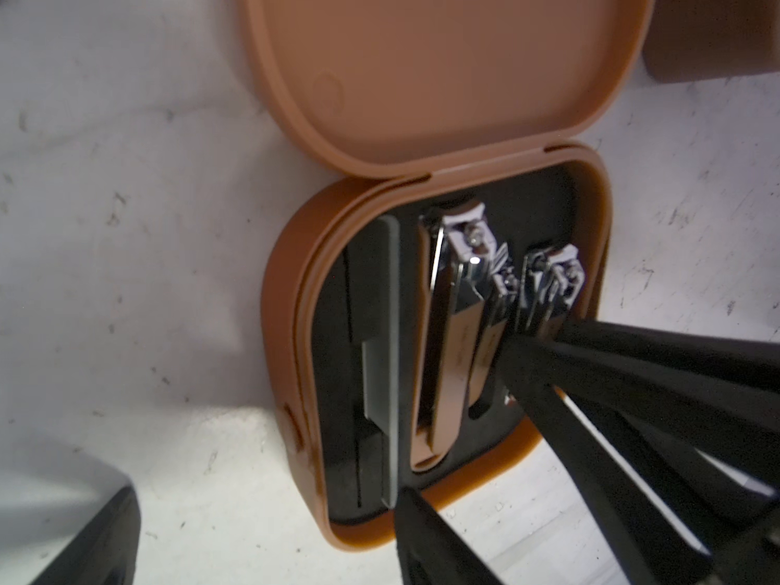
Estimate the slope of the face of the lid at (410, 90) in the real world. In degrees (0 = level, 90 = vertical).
3 deg
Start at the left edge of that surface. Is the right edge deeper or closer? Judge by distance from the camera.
deeper
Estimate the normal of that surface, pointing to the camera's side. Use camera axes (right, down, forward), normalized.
x=0.61, y=0.29, z=-0.74
